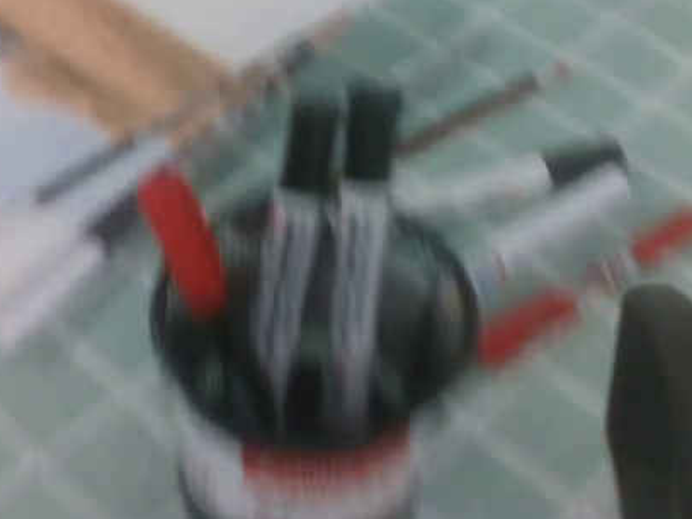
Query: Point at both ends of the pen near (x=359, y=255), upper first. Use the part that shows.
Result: (x=376, y=84) and (x=343, y=432)
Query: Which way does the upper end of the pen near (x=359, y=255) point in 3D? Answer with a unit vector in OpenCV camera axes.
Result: x=0.09, y=-0.97, z=-0.24
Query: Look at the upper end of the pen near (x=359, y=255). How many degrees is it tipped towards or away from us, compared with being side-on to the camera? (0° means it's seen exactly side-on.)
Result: 14° towards
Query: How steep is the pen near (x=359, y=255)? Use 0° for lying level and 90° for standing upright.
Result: 53°
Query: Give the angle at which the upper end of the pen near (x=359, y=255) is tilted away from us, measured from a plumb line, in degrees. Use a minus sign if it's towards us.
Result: 37
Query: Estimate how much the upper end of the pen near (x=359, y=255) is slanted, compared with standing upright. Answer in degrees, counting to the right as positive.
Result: -3
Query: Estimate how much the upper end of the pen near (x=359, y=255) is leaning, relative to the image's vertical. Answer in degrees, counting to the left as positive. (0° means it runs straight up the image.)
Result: -5
